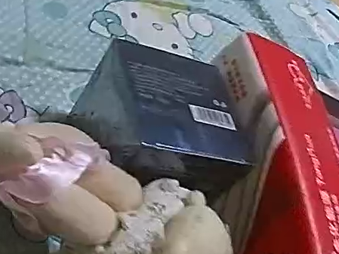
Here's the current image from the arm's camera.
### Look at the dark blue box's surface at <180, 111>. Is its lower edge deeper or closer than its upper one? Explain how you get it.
Normal (right, down, forward): x=0.53, y=-0.57, z=-0.62
Result: closer

